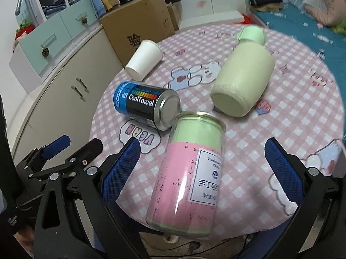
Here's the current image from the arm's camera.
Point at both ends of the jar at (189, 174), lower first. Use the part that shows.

(176, 234) and (202, 111)

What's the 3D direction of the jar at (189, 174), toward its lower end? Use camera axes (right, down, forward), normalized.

(-0.27, 0.85, -0.45)

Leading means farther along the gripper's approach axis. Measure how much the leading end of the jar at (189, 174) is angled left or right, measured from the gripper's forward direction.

right by 11 degrees

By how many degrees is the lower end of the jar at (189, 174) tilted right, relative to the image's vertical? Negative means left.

-12

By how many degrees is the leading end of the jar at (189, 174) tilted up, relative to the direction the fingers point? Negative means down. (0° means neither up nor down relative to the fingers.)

33

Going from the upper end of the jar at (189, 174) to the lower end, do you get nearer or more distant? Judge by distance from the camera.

nearer

